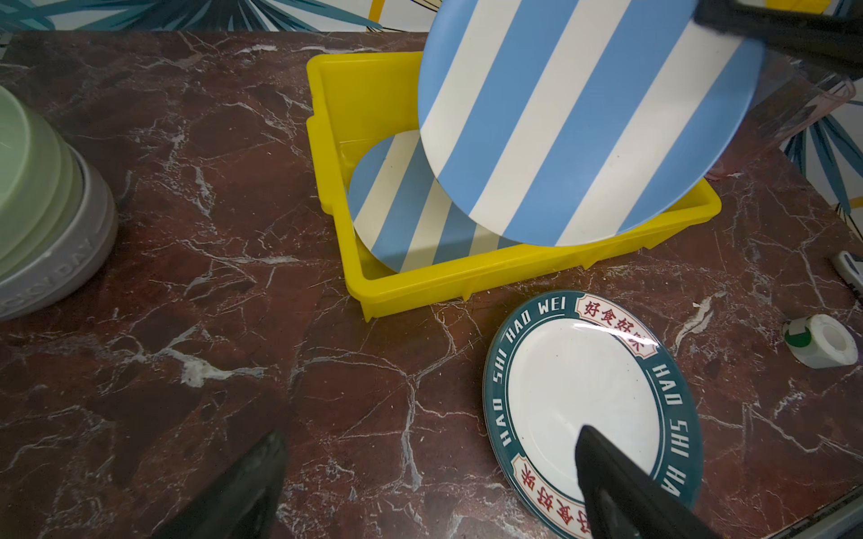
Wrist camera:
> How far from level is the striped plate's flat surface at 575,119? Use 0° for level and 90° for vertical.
43 degrees
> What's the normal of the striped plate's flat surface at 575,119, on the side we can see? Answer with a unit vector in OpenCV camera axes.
[-0.35, 0.11, -0.93]
